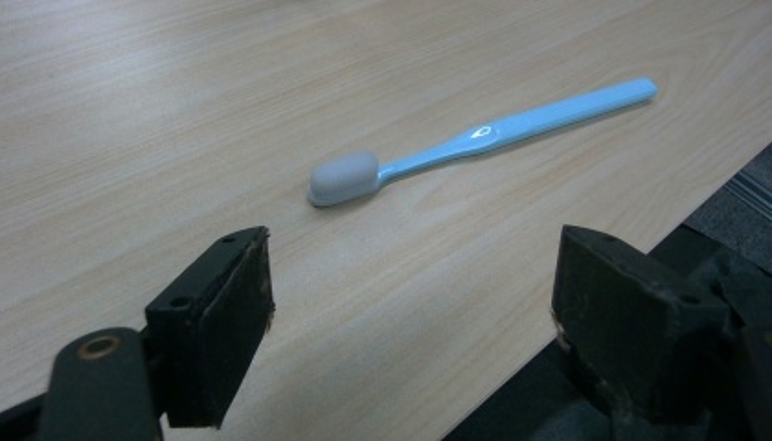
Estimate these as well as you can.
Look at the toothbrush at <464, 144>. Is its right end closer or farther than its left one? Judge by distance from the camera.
Farther
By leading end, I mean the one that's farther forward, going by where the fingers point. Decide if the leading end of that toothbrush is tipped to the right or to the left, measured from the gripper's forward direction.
Right
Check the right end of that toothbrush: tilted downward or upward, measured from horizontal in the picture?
Up
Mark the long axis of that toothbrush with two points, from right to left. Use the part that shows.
<655, 86> and <307, 193>
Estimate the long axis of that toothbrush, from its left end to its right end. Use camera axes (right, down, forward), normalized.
[0.89, -0.32, 0.32]
